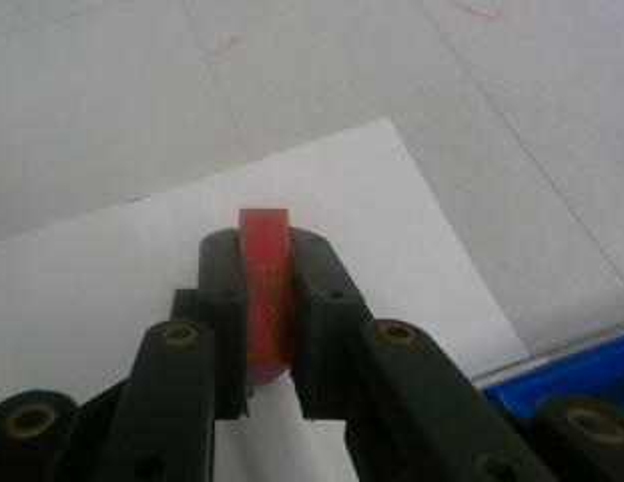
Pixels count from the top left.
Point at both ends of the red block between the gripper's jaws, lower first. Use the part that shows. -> (271, 384) and (265, 209)
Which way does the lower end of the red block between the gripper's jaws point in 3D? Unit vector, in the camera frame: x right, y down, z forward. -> x=0.07, y=0.92, z=-0.39
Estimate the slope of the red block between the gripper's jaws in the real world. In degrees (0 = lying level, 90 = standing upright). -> 0 degrees
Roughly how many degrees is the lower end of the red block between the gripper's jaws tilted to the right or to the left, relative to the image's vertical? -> Right by 2 degrees
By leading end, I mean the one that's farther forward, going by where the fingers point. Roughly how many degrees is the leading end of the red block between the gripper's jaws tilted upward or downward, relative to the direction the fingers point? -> Up by 49 degrees
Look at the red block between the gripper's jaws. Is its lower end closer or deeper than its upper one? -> Closer
